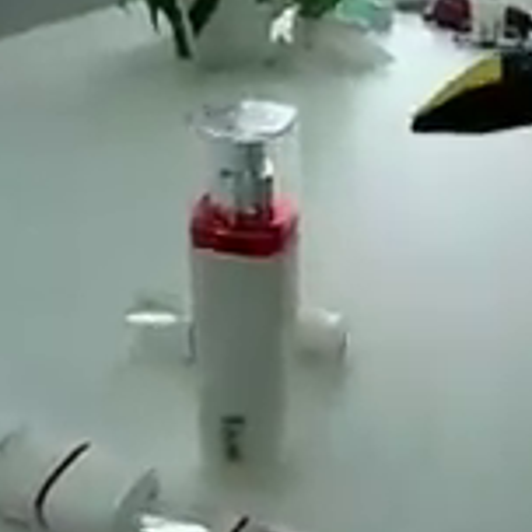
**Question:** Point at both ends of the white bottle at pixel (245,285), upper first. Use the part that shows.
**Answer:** (243,102) and (240,467)

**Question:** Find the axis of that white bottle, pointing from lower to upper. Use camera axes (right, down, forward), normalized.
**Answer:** (0.02, -0.91, -0.41)

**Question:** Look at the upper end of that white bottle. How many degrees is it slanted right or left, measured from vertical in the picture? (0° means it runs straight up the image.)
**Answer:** 0°

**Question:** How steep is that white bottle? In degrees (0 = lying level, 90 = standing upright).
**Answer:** 86°

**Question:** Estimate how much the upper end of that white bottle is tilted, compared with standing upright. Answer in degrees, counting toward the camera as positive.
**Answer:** -4

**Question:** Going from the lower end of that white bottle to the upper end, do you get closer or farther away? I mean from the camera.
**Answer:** closer

